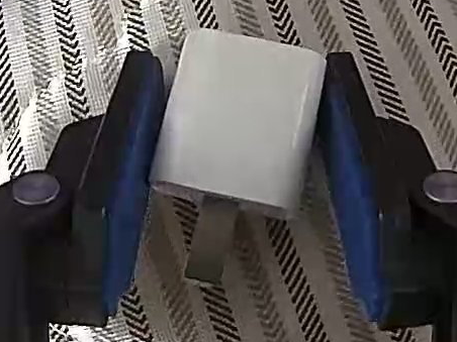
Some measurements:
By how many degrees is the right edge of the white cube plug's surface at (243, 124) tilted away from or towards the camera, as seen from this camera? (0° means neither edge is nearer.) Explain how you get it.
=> Normal (right, down, forward): x=0.06, y=0.02, z=-1.00
Result: Away by 5 deg.
